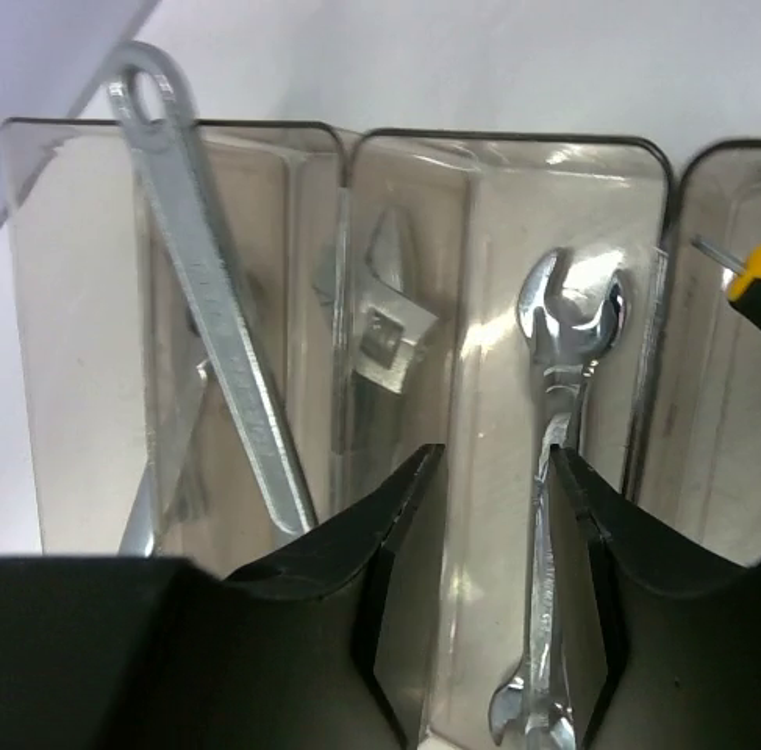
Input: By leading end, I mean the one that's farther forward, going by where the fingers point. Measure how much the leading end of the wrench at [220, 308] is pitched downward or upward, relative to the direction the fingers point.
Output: 66 degrees up
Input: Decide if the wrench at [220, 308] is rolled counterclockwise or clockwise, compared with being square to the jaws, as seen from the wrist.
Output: CCW
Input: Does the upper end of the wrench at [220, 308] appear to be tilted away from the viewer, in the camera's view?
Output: nope
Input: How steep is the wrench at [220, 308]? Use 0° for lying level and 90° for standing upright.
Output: 17 degrees
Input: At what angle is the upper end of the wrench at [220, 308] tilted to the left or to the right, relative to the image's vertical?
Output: 19 degrees left
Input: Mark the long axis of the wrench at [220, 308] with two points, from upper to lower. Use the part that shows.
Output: [128, 44] and [300, 533]
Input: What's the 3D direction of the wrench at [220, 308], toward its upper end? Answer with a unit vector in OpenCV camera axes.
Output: [-0.22, -0.90, -0.39]
